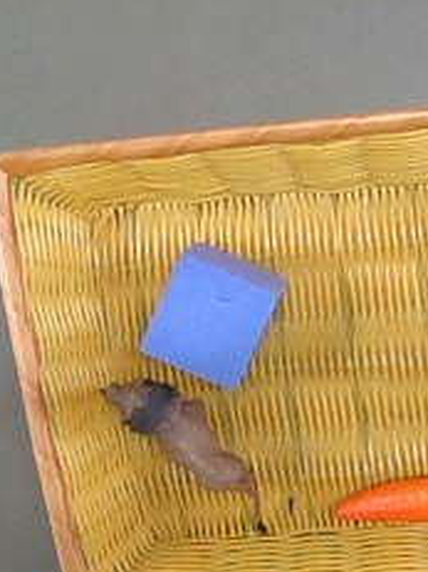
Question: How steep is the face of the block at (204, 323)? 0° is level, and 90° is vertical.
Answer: 1°

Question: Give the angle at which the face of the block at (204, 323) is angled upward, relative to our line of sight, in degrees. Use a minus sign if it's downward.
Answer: -5

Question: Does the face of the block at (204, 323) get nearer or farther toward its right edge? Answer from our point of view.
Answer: nearer

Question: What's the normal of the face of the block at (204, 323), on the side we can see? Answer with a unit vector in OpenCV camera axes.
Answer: x=-0.22, y=0.05, z=-0.97

